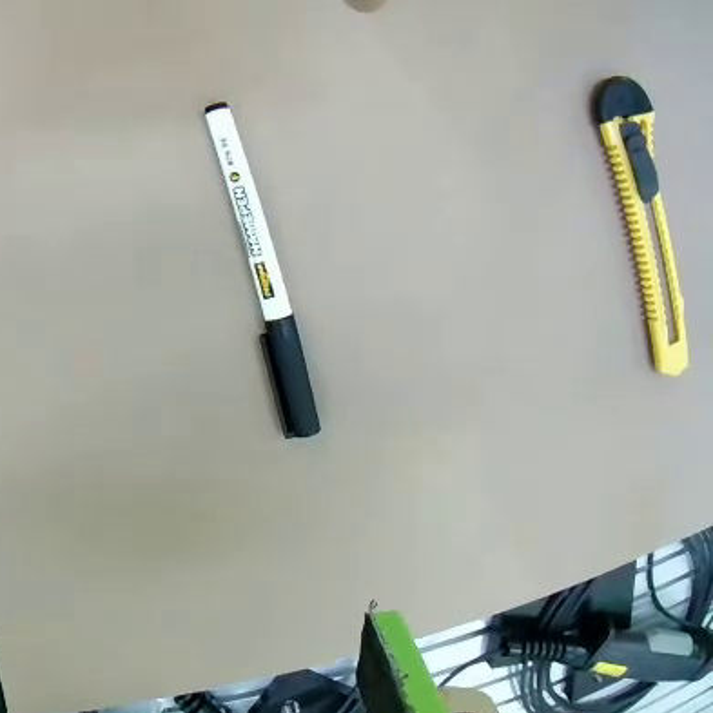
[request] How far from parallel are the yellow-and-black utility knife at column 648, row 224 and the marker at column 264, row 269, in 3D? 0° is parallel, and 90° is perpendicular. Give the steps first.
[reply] Ends: lower column 671, row 375; upper column 609, row 78
Axis, upper to lower (right, down, forward): (0.26, 0.93, 0.26)
Other ends: upper column 215, row 103; lower column 305, row 437
Other axis, lower to upper: (-0.21, -0.96, -0.18)
Result: 6 degrees
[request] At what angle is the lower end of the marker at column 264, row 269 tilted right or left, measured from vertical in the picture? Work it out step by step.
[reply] Ends: lower column 305, row 437; upper column 215, row 103
Result: right by 15 degrees
